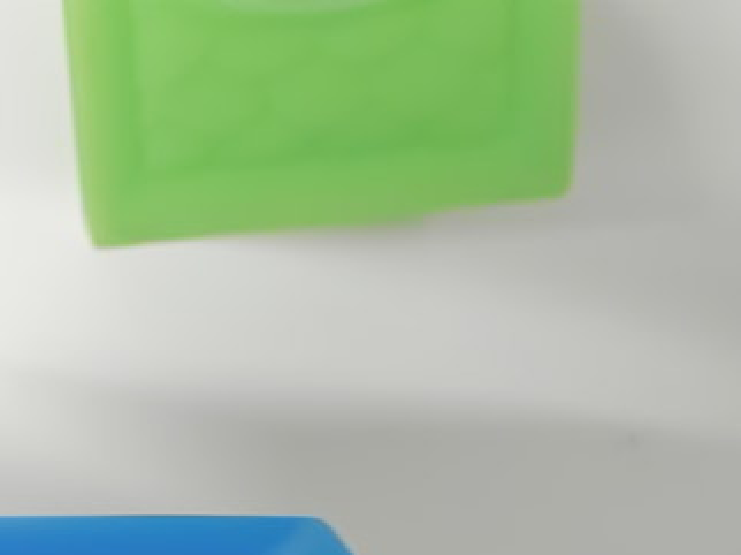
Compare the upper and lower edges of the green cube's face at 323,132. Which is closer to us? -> Upper
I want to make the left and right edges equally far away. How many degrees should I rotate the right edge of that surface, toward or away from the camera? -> Turn it 11° toward the camera
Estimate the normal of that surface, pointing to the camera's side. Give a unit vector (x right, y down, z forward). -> x=0.23, y=0.31, z=-0.92
